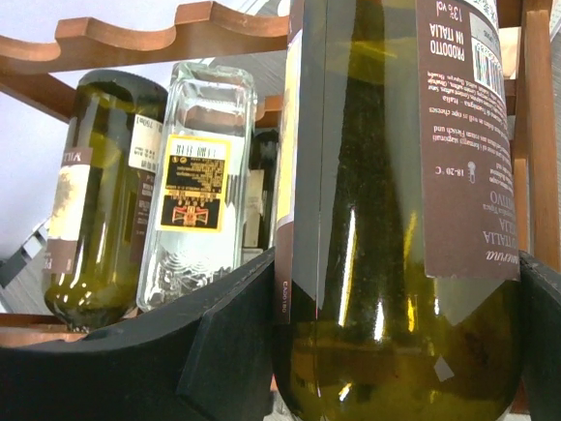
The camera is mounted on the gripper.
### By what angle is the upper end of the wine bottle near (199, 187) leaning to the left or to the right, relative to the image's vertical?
8° to the right

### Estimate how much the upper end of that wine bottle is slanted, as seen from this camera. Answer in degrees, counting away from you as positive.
13

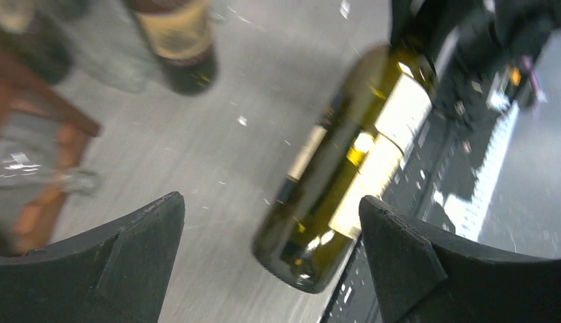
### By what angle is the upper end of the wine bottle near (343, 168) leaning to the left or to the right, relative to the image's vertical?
30° to the right

